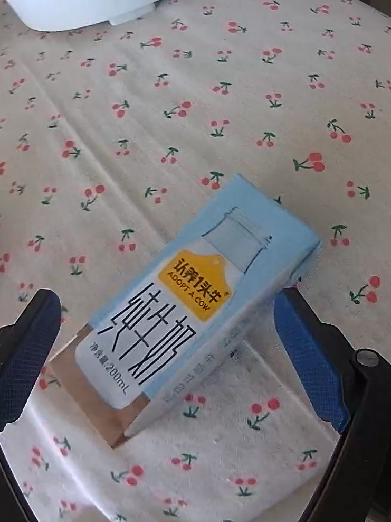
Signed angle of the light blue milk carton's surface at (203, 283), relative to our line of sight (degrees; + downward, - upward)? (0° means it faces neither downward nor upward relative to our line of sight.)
-12
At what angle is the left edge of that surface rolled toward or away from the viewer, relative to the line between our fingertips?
14 degrees away.
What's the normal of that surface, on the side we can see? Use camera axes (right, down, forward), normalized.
(-0.16, -0.28, -0.95)
